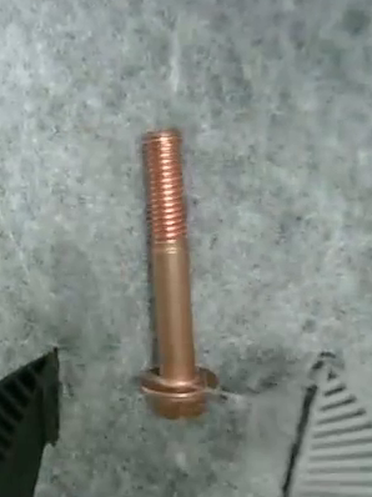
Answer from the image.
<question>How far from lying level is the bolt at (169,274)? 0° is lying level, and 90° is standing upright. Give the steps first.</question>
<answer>Ends: upper (160,130); lower (180,417)
Axis, lower to upper (right, down, forward): (-0.07, -0.98, -0.16)
Up: (-0.34, 0.23, -0.91)
Result: 3°</answer>
